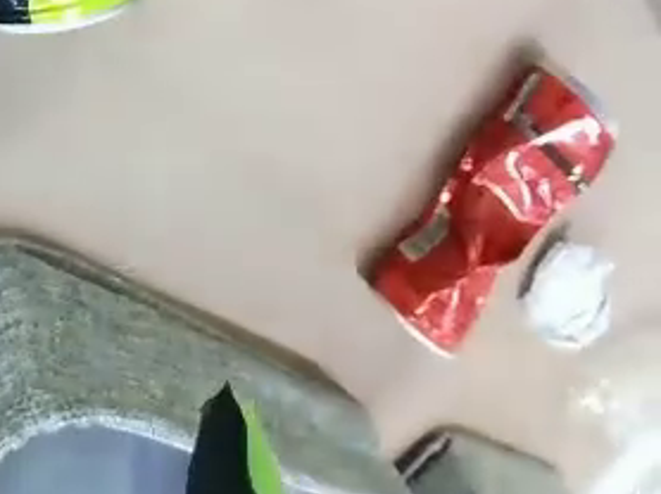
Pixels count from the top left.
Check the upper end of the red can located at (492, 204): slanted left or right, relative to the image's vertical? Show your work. Ends: upper (577, 85); lower (399, 319)
Result: right
